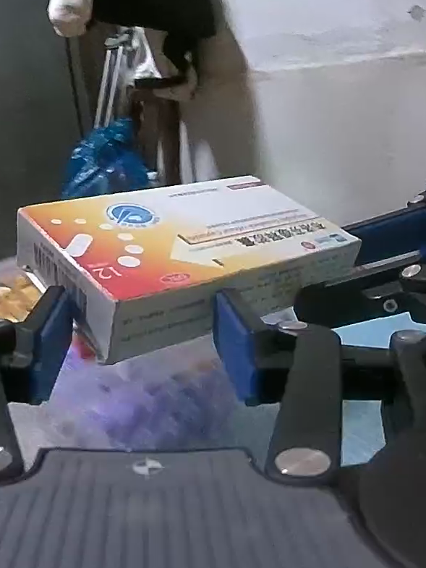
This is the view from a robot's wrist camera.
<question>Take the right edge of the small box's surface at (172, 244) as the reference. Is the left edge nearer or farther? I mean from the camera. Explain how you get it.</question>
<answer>Normal (right, down, forward): [0.20, -0.81, -0.56]
Result: nearer</answer>
